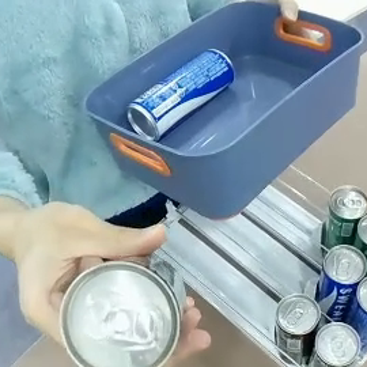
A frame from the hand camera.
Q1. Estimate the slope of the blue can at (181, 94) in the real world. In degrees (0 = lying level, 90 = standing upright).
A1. 1°

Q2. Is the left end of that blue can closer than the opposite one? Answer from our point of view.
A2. Yep

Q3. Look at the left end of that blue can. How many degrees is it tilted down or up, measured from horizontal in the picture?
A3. 37° down

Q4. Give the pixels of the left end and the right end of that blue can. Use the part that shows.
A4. (135, 130) and (229, 59)

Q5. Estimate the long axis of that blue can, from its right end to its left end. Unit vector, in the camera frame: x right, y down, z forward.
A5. x=-0.68, y=0.62, z=-0.38

